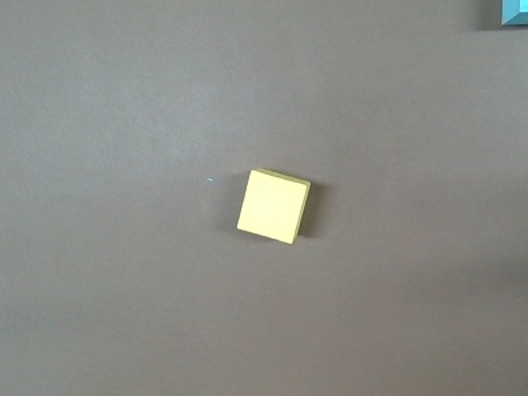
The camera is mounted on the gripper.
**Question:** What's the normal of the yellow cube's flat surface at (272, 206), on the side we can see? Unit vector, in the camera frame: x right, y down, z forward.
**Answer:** (-0.15, 0.08, -0.99)

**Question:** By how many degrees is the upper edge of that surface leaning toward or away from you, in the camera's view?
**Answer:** toward by 6°

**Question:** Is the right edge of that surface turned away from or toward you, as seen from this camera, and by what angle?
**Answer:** toward by 8°

